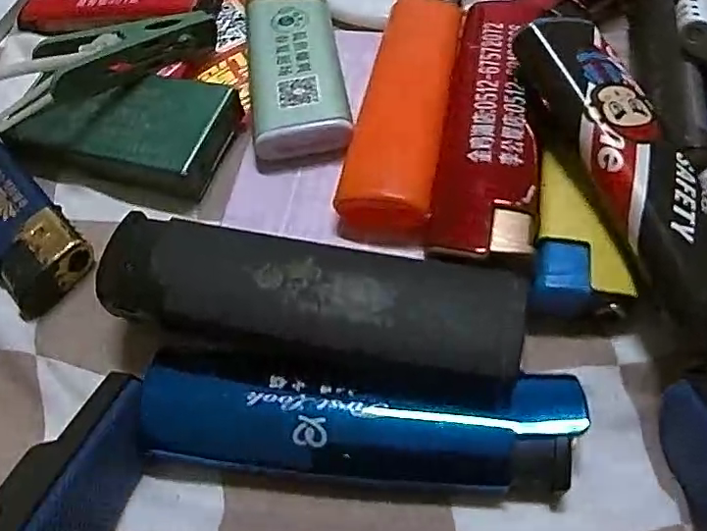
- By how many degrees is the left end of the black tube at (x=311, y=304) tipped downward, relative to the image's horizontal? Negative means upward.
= -10
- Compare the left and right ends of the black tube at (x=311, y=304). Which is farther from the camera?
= left
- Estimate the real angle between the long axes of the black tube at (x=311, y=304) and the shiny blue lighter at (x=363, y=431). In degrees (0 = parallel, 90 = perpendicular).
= 5°
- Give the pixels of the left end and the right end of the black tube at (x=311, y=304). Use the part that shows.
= (x=98, y=261) and (x=526, y=336)
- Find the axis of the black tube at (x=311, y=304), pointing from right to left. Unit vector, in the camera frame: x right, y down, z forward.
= [-0.97, -0.15, 0.18]
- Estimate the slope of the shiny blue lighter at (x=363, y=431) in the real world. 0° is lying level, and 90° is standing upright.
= 1°
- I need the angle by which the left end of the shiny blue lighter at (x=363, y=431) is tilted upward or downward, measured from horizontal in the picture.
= 6° up
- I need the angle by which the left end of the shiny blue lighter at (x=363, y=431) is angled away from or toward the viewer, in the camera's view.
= 7° away
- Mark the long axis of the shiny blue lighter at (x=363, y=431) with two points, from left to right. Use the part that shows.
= (x=139, y=398) and (x=590, y=443)
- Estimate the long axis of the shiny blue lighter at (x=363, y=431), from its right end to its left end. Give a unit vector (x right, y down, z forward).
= [-0.99, -0.07, 0.14]
